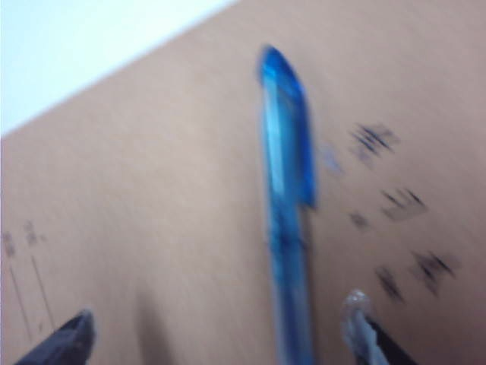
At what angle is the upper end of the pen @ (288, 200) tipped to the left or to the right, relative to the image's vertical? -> 1° left
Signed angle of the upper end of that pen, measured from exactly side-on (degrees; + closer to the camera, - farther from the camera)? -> 0
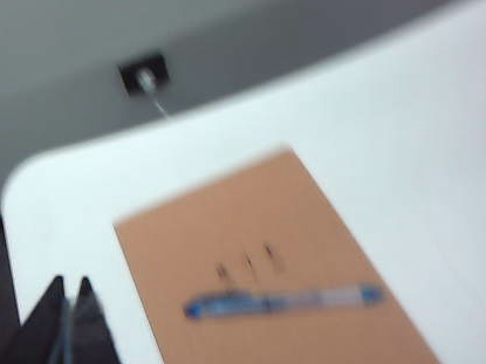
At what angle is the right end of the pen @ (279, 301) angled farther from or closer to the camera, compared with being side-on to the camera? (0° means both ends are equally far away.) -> 4° farther
